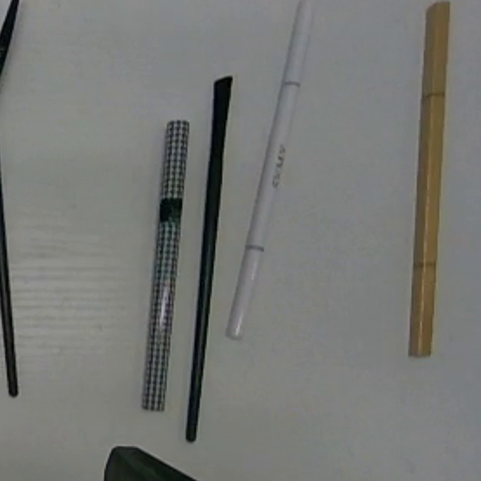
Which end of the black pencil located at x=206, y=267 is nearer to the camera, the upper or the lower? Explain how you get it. Ends: lower x=190, y=442; upper x=223, y=77
Axis, upper to lower (right, down, forward): (-0.05, 0.98, -0.20)
Result: Lower.
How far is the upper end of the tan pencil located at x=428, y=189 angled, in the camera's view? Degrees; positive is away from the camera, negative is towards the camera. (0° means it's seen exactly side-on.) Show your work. Ends: upper x=438, y=2; lower x=421, y=356
Axis, lower to upper (right, down, forward): (0.00, -0.98, 0.20)
Result: 15
